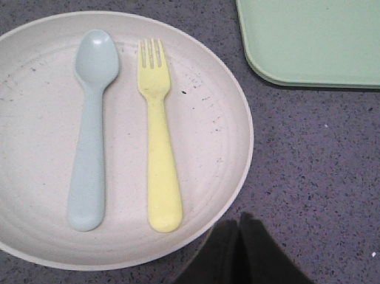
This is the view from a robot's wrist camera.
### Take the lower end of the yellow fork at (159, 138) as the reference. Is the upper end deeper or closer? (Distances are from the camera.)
deeper

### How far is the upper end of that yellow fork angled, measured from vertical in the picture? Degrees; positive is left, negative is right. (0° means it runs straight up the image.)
5

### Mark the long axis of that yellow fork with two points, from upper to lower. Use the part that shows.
(150, 39) and (167, 232)

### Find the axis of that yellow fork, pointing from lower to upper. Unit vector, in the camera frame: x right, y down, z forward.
(-0.11, -0.85, 0.52)

